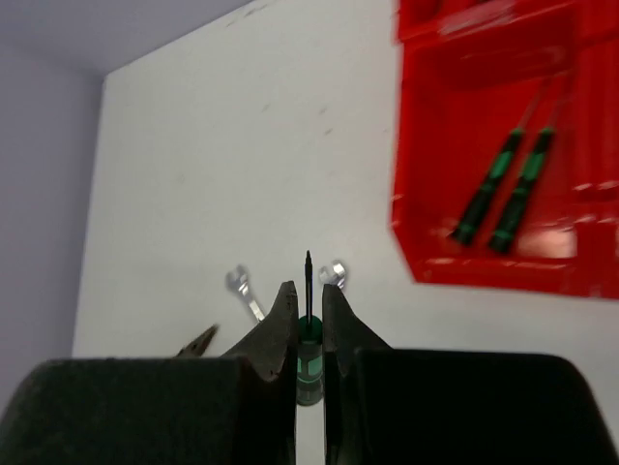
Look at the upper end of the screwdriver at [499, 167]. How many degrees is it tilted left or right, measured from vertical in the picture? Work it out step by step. Ends: upper [546, 80]; lower [458, 242]
Result: right by 28°
